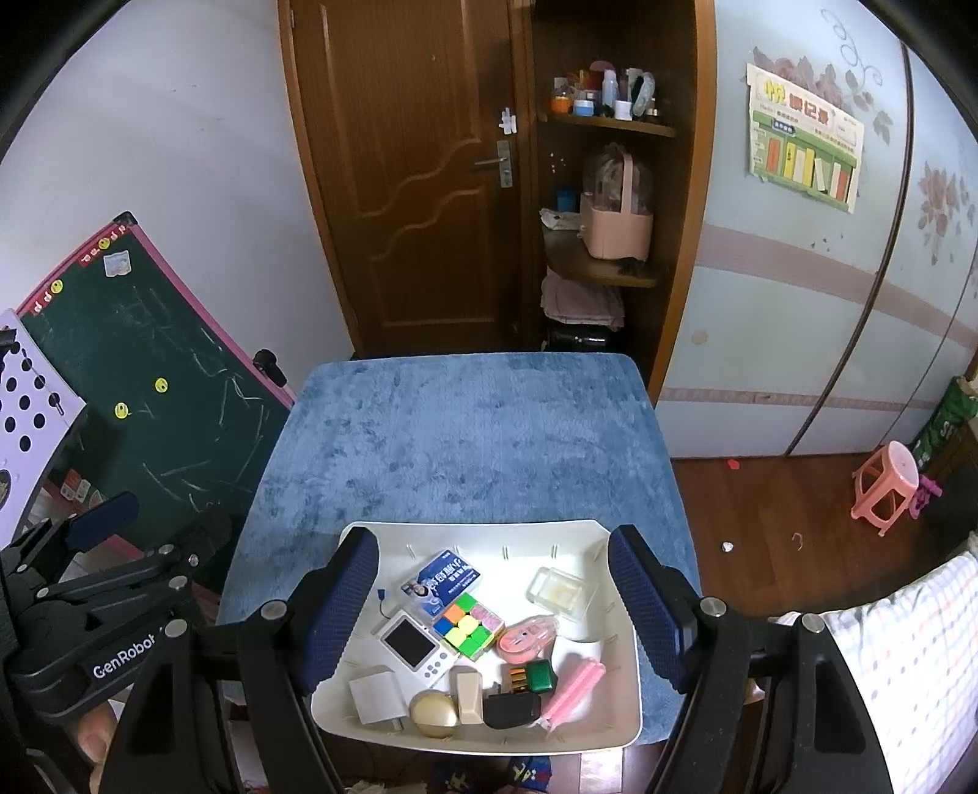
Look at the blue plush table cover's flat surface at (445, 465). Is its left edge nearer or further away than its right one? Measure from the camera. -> Further away.
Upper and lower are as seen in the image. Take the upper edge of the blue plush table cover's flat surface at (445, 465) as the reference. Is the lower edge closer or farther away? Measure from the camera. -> Closer.
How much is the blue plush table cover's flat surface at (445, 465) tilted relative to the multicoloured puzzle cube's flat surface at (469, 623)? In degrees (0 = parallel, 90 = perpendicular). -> 1°.
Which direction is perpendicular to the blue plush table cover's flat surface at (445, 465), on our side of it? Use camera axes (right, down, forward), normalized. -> [-0.07, -0.72, -0.69]
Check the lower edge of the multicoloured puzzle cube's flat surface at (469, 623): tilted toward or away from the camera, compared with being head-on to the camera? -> Toward.
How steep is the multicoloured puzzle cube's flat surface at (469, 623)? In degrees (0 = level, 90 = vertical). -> 1°.
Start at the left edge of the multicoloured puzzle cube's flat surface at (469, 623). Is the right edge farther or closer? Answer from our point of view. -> Closer.
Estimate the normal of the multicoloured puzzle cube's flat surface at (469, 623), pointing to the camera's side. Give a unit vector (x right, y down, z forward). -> [-0.09, -0.73, -0.68]
